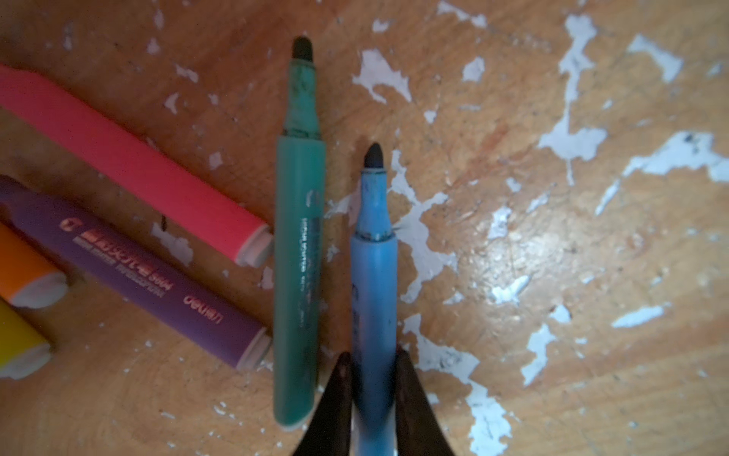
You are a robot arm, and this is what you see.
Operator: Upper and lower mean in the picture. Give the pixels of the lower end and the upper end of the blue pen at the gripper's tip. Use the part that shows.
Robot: (373, 455) and (373, 143)
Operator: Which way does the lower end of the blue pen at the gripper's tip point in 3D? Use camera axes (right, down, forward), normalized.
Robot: [0.00, 0.98, 0.18]
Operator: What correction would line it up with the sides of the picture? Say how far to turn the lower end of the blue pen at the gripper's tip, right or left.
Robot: 0 deg
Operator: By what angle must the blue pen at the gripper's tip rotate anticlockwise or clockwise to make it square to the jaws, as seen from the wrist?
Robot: 0 deg
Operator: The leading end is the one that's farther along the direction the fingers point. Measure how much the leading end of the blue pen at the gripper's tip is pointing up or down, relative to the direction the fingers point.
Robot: 72 deg up
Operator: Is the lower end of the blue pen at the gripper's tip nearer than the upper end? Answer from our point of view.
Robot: no
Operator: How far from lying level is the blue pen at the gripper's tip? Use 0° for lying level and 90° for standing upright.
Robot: 4 deg
